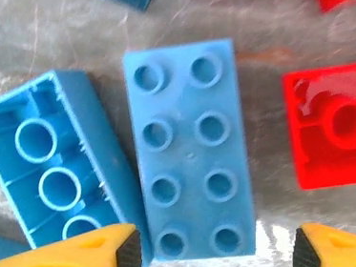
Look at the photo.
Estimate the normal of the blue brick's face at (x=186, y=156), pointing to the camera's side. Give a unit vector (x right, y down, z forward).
(-0.19, 0.21, -0.96)
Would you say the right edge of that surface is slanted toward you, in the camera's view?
Yes.
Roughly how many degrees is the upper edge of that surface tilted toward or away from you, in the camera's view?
Toward me by 16 degrees.
